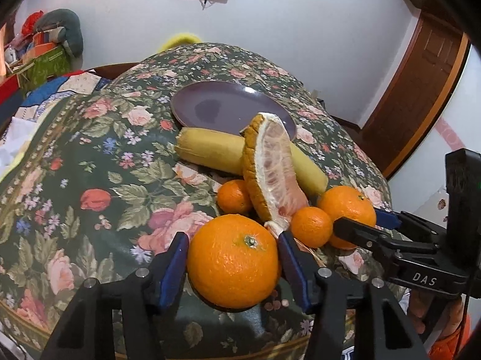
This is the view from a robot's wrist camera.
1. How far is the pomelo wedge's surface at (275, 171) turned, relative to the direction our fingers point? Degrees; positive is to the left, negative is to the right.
-37
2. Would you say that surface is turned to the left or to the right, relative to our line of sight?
To the right.
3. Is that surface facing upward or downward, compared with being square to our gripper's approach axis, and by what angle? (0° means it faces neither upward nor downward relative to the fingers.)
Upward by 18 degrees.
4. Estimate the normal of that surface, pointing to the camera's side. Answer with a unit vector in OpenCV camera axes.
[0.62, -0.07, -0.78]
